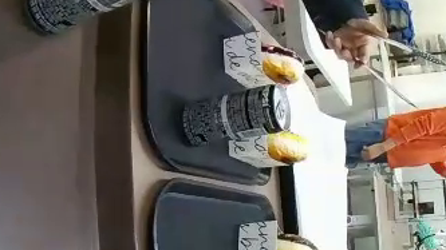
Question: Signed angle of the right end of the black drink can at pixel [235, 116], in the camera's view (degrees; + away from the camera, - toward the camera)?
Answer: -25

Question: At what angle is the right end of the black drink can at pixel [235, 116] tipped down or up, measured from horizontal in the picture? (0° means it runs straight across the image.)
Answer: 9° up

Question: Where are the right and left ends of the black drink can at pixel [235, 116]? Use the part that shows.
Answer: [289, 108] and [181, 125]

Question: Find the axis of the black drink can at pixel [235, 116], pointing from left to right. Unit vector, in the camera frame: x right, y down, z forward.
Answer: x=0.88, y=-0.13, z=-0.45

